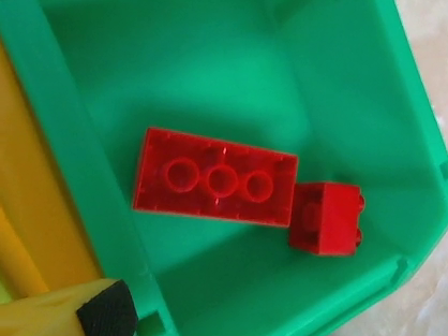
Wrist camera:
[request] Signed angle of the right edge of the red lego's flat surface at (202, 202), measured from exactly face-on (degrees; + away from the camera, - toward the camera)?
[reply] 14
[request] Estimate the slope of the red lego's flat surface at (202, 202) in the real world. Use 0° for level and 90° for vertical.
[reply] 3°
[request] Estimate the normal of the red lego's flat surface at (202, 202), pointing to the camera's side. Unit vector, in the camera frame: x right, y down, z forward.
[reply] [0.29, -0.01, -0.96]
